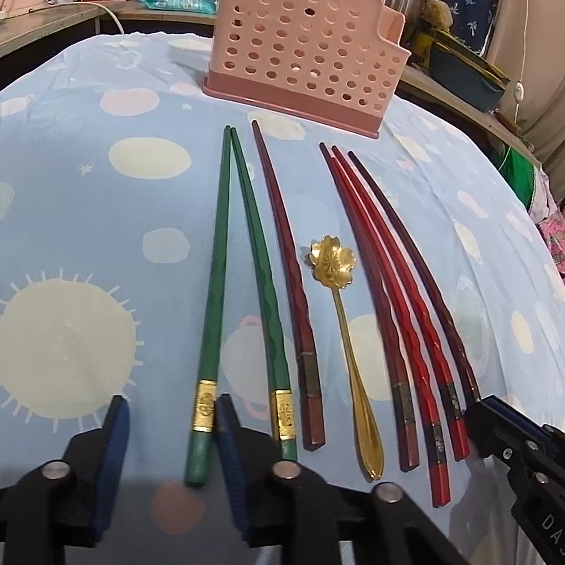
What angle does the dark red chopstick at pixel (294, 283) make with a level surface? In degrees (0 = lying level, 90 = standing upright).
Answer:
0 degrees
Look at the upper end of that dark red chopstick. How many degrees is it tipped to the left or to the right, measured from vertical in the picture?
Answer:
11 degrees left
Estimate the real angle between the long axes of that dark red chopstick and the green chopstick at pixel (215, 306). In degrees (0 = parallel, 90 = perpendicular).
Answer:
6 degrees
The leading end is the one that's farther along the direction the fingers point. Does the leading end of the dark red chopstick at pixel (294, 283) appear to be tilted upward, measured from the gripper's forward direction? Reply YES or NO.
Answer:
YES
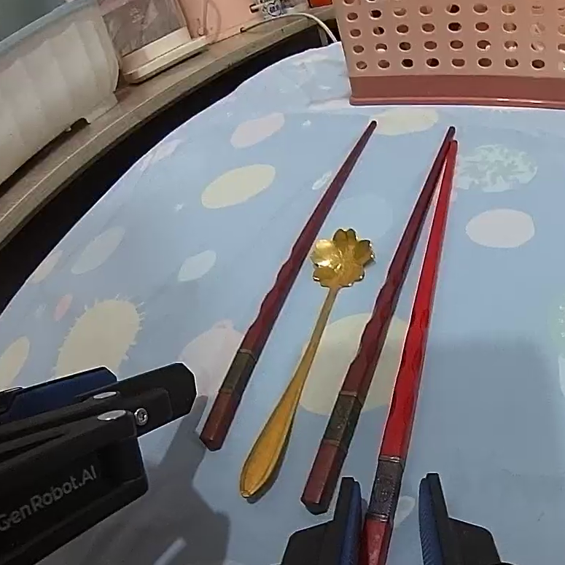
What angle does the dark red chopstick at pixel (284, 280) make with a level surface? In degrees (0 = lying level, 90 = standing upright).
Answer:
0 degrees
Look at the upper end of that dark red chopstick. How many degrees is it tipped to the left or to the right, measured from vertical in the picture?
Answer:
27 degrees right
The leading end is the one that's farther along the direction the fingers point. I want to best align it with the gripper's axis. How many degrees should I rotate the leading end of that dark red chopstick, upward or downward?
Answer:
turn it 43 degrees down
